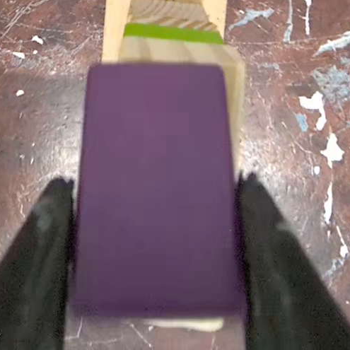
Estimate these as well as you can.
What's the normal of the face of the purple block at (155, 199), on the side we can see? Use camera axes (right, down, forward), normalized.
(-0.04, -0.10, -0.99)
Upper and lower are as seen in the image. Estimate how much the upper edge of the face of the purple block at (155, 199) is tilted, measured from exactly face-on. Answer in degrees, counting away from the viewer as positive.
4
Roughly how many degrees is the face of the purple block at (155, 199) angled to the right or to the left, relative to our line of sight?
4° left
